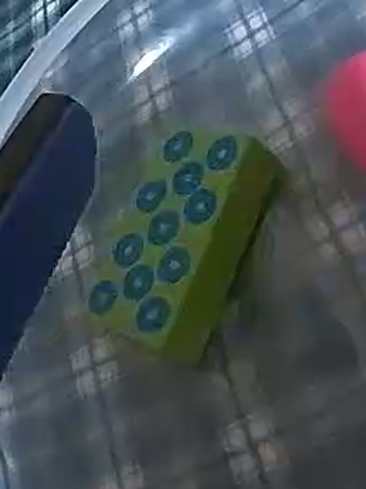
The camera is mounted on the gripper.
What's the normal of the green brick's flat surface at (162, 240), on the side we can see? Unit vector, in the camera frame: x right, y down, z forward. (-0.56, -0.40, -0.73)
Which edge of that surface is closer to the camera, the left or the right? Right
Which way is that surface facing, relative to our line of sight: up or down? Up
